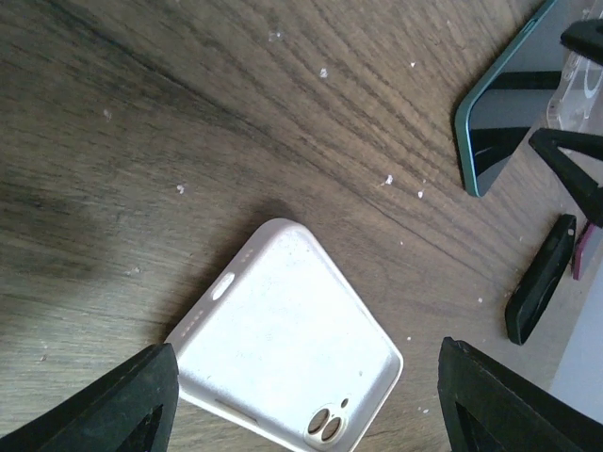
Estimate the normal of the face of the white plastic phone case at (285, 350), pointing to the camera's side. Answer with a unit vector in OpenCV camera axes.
[0.63, 0.27, -0.73]
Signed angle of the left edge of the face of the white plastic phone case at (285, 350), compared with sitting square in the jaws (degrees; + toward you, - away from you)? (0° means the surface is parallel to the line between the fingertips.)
40
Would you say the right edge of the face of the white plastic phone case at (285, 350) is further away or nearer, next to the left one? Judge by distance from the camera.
further away
